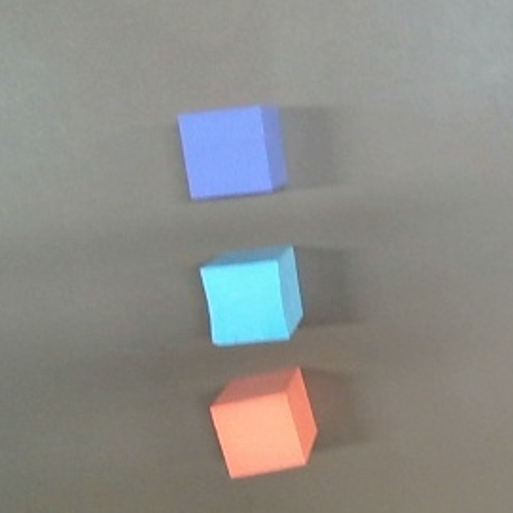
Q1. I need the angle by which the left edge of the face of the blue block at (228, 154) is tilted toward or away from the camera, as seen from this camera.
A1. 16 degrees away.

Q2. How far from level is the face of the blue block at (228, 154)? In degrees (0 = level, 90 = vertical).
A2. 1 degree.

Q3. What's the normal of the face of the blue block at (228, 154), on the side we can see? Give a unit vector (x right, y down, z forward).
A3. [-0.24, 0.21, -0.95]

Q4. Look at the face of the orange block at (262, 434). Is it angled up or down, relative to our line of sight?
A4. Down.

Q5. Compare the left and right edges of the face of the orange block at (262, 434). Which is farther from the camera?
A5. Left.

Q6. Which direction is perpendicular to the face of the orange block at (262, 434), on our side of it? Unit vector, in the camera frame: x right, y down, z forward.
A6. [-0.22, 0.18, -0.96]

